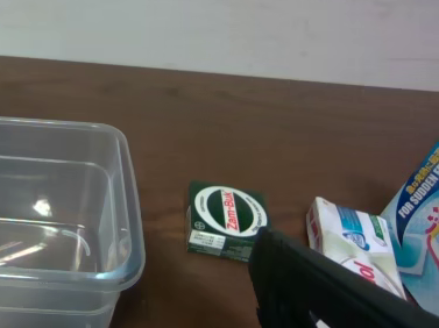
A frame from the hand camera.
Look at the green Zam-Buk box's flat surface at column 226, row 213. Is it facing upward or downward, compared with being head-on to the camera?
Up

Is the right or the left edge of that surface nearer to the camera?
Left

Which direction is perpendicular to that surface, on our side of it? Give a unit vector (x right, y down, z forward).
x=0.25, y=-0.75, z=-0.62

